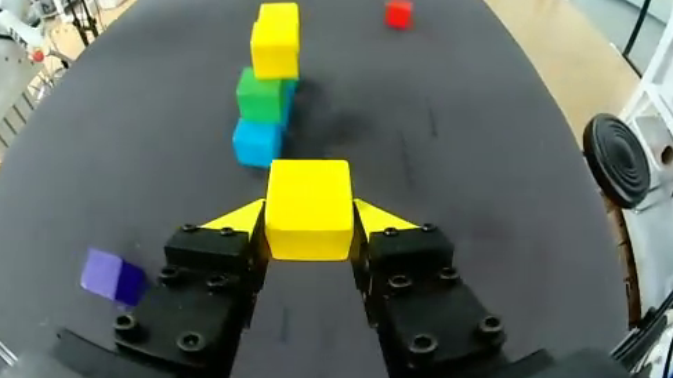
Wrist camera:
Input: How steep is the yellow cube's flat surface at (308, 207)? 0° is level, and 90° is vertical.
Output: 12 degrees
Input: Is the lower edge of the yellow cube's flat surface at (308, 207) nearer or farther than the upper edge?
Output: Nearer
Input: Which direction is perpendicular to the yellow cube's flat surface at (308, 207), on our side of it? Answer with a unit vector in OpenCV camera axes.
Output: [0.11, -0.64, -0.76]
